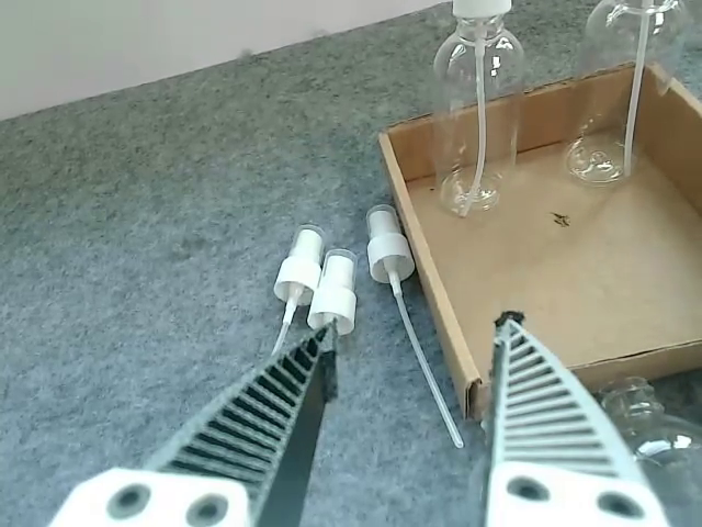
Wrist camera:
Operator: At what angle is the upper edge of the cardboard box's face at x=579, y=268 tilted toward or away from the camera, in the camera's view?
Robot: Away from the camera by 35°
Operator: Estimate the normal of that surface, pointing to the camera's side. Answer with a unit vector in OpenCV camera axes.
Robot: [-0.17, -0.58, -0.80]
